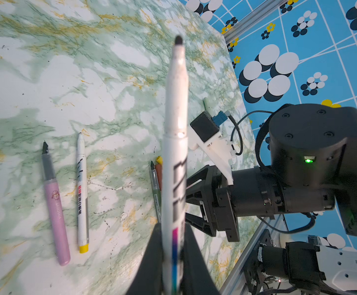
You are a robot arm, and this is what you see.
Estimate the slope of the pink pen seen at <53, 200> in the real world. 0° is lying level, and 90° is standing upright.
0 degrees.
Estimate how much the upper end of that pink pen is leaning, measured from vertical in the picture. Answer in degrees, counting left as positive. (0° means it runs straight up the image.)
10
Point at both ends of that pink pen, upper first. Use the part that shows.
<43, 142> and <64, 265>
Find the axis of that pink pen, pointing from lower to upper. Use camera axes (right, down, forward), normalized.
[-0.27, -0.96, 0.04]
